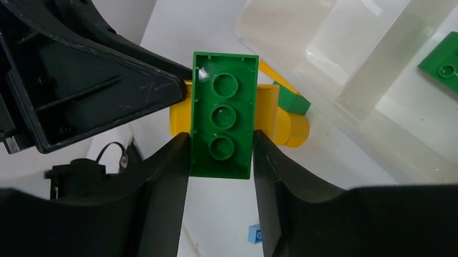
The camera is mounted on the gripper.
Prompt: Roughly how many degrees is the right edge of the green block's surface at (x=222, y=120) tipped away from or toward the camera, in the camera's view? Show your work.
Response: Normal (right, down, forward): [-0.06, 0.16, -0.99]
Result: Toward the camera by 5 degrees.

